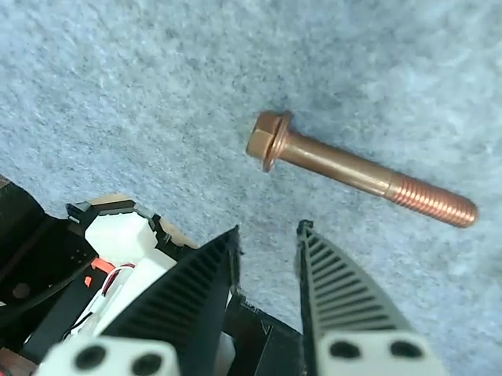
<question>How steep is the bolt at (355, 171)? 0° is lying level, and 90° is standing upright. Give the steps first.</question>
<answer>Ends: left (252, 131); right (477, 218)
Axis, right to left (right, down, forward): x=-0.92, y=-0.37, z=0.08
Up: x=-0.38, y=0.70, z=-0.61
Result: 2°</answer>
